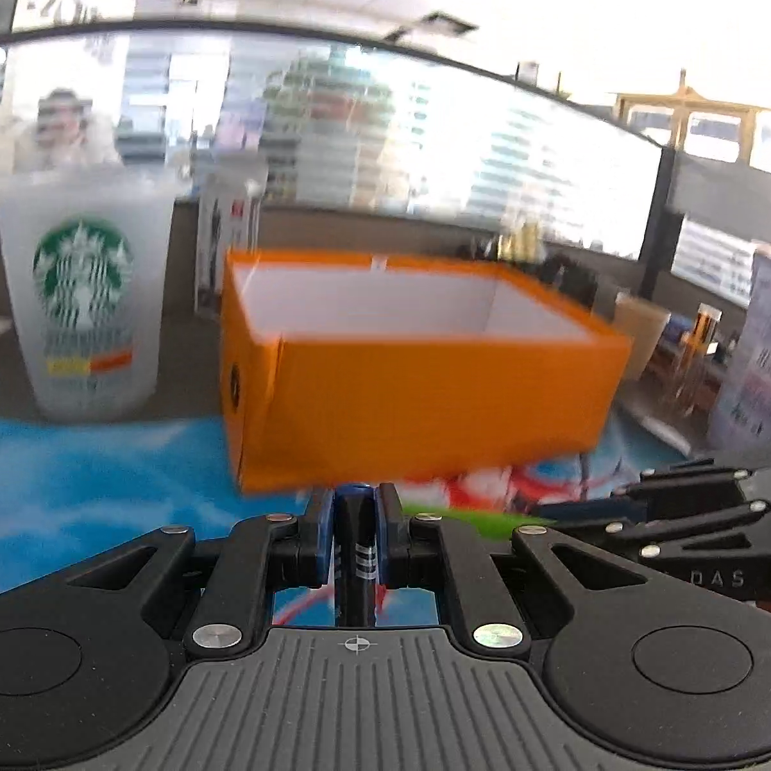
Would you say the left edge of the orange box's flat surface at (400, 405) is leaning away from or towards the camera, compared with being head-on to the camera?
towards the camera
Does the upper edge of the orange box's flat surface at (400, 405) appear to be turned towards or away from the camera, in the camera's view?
towards the camera
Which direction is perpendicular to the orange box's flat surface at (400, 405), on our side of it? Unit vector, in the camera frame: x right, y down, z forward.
[0.34, 0.45, -0.83]
